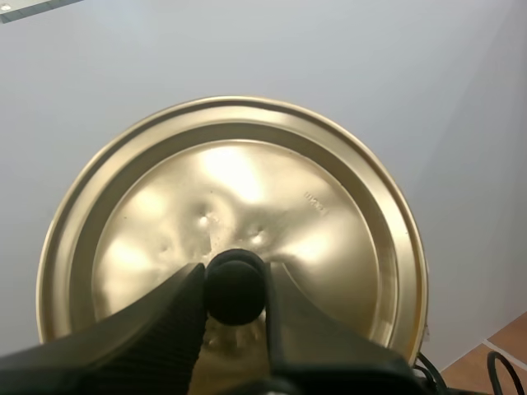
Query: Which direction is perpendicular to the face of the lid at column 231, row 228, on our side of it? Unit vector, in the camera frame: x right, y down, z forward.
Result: [-0.03, -0.07, -1.00]
